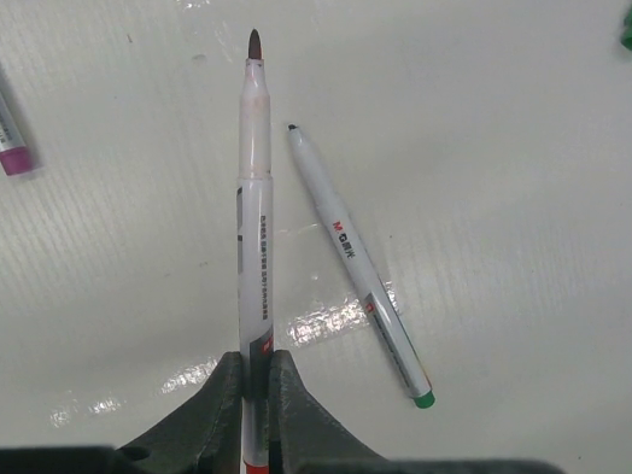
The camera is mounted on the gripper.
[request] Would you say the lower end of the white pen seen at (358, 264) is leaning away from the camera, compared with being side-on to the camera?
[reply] Yes
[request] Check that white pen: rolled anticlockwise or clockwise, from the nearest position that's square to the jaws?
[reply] Anticlockwise
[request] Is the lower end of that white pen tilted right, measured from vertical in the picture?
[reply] Yes
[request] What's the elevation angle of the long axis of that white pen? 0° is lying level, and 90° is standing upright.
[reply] 1°
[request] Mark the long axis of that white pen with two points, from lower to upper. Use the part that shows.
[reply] (429, 406) and (289, 126)
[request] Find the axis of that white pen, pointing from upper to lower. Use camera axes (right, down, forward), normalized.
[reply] x=0.45, y=0.87, z=0.20
